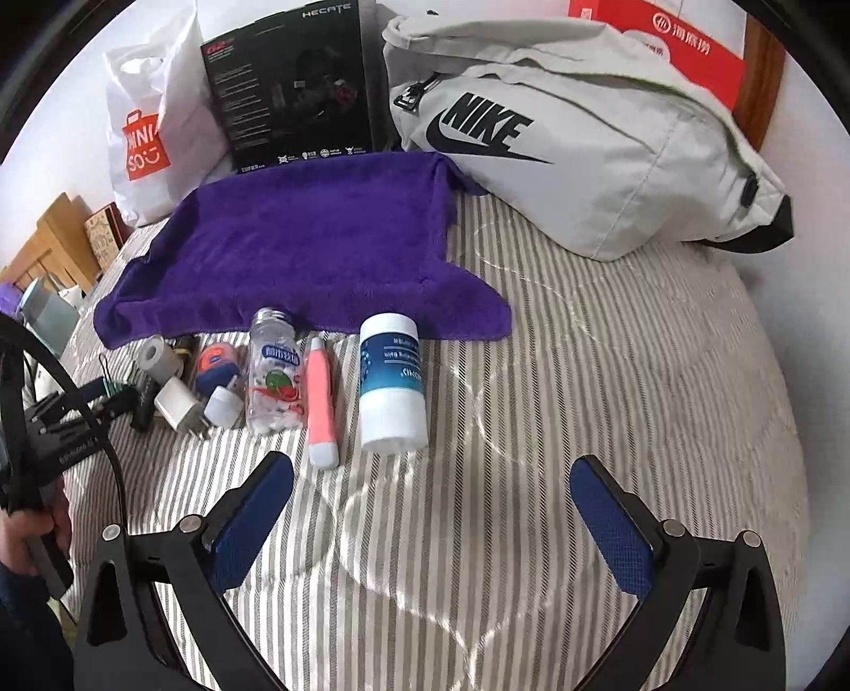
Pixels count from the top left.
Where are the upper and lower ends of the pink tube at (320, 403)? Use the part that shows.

(318, 336) and (324, 470)

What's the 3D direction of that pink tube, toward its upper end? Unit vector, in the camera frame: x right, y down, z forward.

(-0.18, -0.82, 0.55)

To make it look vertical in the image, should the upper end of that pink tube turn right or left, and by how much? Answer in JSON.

{"turn": "right", "degrees": 3}

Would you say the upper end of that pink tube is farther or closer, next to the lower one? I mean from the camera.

Farther

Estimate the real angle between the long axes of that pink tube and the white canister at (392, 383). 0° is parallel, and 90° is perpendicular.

6°

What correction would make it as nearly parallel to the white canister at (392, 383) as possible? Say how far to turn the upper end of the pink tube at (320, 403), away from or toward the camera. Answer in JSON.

{"turn": "toward", "degrees": 5}

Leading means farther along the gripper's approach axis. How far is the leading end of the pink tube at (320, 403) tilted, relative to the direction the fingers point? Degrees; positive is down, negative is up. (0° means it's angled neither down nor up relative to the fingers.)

-44

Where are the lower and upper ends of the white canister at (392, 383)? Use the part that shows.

(396, 454) and (389, 312)

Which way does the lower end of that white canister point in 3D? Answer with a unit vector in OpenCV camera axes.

(0.09, 0.86, -0.50)

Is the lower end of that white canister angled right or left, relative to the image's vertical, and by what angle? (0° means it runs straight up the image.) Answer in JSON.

{"direction": "right", "degrees": 3}

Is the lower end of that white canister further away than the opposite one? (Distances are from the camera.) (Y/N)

N

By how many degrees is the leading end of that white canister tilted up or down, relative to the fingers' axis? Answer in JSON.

{"direction": "up", "degrees": 48}

